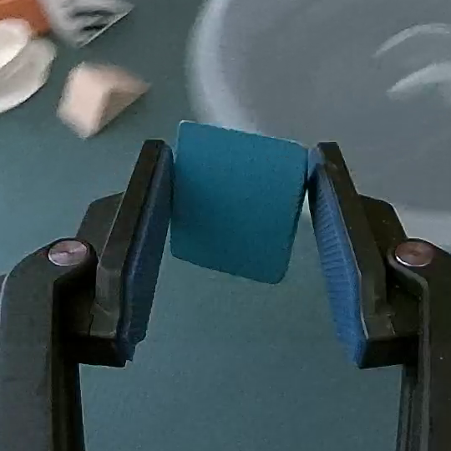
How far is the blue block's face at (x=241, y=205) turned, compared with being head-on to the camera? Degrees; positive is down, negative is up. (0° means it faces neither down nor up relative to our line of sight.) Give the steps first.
Normal (right, down, forward): (-0.20, 0.40, -0.90)
Result: 22
